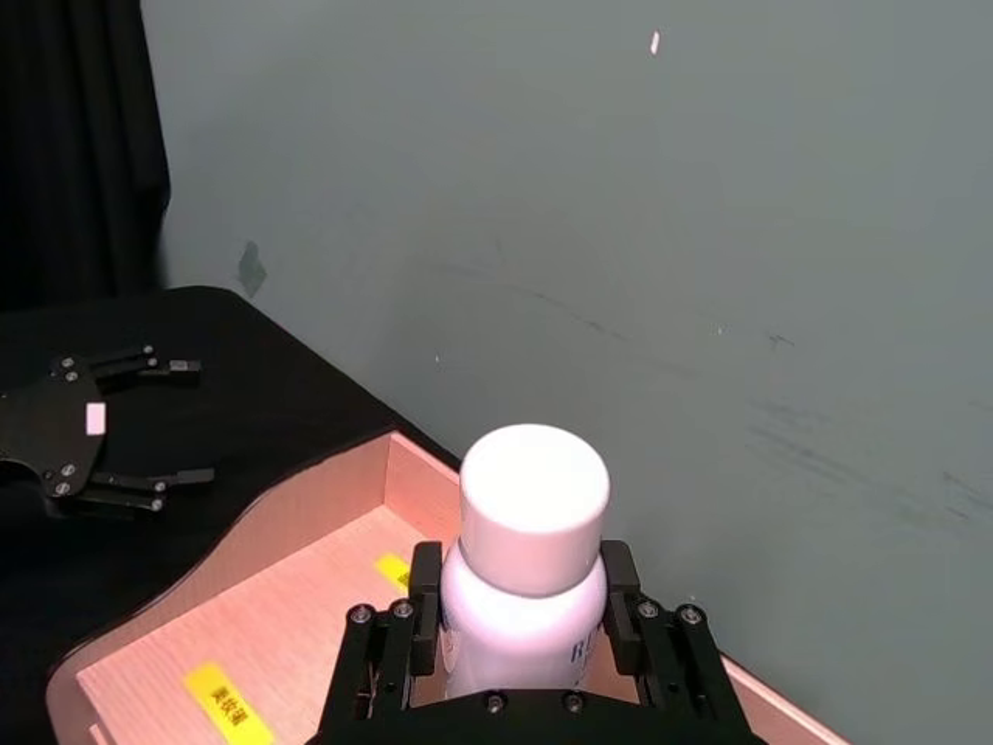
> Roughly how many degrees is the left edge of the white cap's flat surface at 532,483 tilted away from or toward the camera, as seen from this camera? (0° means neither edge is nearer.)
5° toward
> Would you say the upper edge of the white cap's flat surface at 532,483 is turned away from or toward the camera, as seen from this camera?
Away
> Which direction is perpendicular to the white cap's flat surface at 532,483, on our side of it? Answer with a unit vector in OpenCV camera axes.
x=0.03, y=-0.80, z=-0.59
